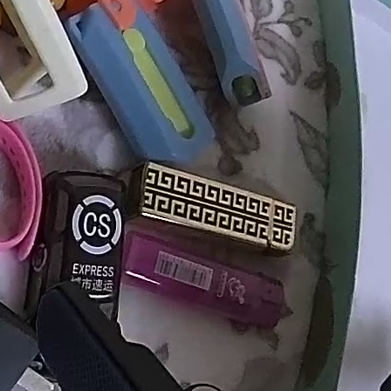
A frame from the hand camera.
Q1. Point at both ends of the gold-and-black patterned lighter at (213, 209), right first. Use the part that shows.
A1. (297, 235) and (128, 183)

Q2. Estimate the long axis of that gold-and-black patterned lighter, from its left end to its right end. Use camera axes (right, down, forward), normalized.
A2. (0.84, 0.25, 0.48)

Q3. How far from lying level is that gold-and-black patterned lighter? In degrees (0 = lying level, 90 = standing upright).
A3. 1 degree

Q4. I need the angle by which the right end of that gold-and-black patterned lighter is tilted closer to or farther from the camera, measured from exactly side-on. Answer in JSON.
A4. {"direction": "farther", "degrees": 32}

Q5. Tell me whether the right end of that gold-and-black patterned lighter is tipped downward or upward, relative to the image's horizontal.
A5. Down

